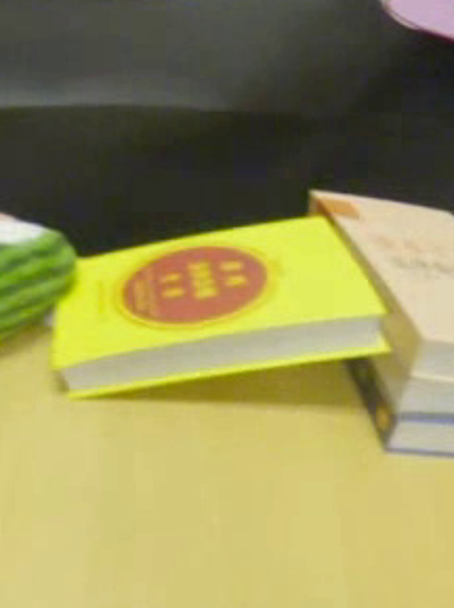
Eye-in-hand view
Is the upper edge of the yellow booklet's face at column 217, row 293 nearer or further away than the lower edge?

Further away

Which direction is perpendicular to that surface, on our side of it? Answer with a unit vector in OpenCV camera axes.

x=-0.18, y=-0.79, z=-0.59

